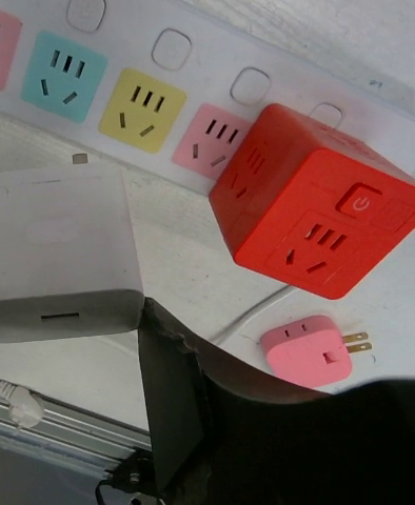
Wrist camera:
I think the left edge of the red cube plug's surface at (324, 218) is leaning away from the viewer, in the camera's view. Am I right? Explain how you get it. Normal (right, down, forward): (0.16, 0.57, -0.81)
Result: no
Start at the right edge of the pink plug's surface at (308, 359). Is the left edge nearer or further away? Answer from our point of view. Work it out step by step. Normal (right, down, forward): (0.18, 0.55, -0.81)
Result: nearer
